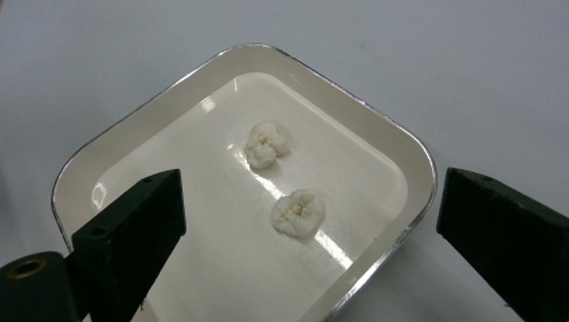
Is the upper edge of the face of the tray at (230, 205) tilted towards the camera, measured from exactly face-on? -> no
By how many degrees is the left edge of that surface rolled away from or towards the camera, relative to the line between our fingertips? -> 9 degrees away
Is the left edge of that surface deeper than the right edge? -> yes
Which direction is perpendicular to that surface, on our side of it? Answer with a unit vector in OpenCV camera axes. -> (-0.15, -0.52, -0.84)
